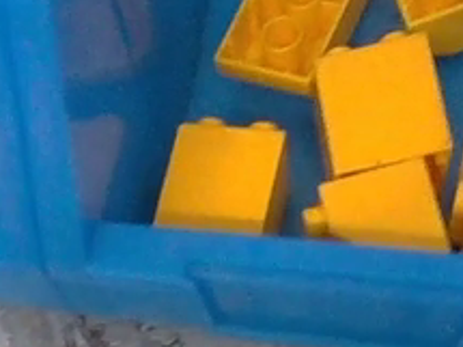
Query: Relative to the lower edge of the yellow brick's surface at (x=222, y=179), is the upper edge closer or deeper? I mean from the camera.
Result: deeper
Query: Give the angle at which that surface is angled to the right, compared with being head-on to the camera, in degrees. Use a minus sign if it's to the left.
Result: -8
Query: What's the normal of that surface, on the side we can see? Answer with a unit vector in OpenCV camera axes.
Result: x=-0.10, y=-0.55, z=-0.83
